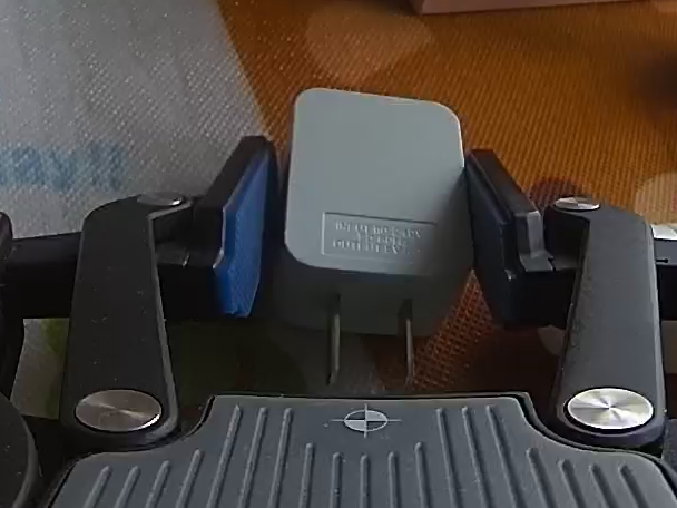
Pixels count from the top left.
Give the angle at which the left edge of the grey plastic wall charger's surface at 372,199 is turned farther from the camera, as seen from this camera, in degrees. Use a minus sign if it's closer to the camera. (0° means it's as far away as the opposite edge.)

-7

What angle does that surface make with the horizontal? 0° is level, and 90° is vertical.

9 deg

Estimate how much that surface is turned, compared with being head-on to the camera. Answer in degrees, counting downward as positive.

-39

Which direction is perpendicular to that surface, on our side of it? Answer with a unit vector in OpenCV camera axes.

[0.07, -0.58, -0.81]

